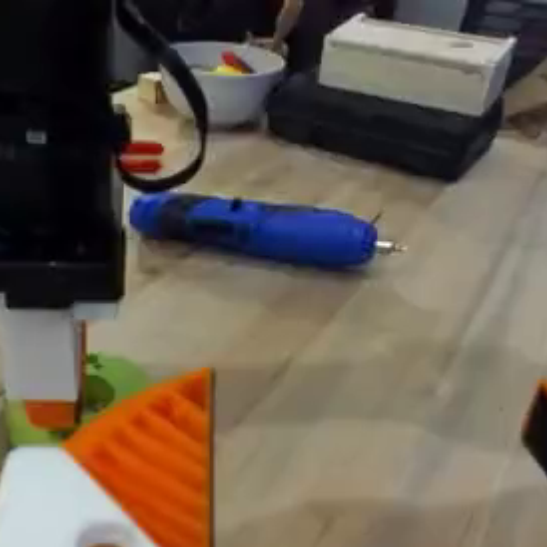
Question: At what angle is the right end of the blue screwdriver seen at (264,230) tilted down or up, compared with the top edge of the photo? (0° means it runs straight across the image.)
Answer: Down by 9°.

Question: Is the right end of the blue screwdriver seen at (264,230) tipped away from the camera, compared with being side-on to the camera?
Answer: No.

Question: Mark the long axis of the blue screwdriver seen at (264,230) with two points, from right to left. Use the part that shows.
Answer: (401,252) and (130,209)

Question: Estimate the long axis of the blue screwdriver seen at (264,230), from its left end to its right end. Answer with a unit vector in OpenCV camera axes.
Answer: (0.98, 0.17, -0.13)

